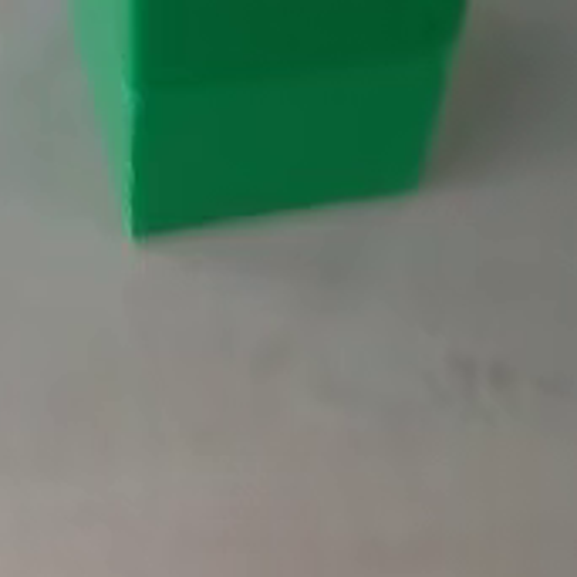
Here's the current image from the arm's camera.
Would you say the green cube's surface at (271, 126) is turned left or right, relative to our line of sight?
right
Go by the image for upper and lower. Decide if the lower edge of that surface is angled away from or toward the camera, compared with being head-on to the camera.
away
